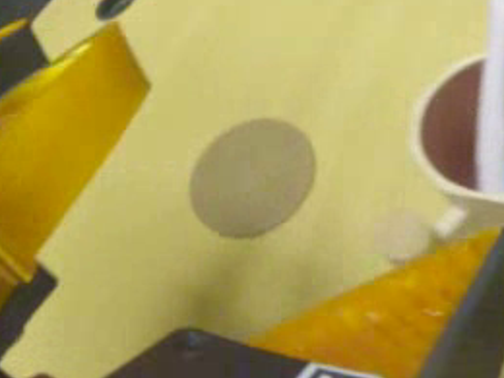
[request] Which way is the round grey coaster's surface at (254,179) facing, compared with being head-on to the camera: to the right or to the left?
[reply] left
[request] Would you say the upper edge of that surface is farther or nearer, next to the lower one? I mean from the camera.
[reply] farther
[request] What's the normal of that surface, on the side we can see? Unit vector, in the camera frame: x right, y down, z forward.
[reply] (-0.49, -0.49, -0.72)
